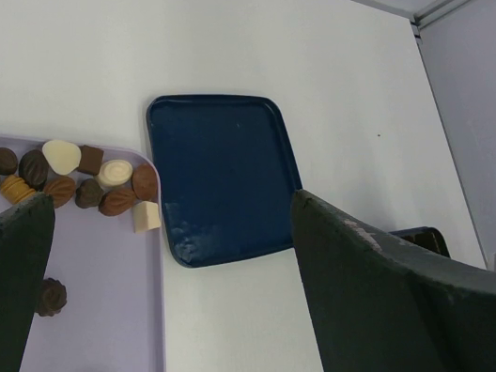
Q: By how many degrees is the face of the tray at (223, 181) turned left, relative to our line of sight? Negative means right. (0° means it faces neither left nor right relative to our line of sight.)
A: -34
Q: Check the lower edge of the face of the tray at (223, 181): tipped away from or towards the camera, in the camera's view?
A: towards
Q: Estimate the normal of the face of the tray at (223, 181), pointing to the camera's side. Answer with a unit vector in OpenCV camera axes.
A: [0.58, -0.24, -0.78]
